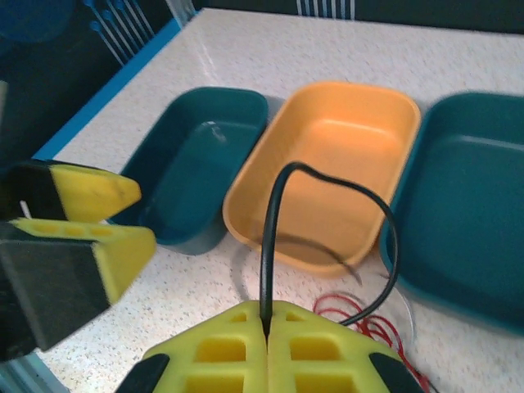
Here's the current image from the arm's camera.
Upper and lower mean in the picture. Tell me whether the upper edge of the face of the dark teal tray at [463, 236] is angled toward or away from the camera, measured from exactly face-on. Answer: away from the camera
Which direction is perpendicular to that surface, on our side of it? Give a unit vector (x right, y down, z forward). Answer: x=-0.26, y=-0.52, z=-0.81
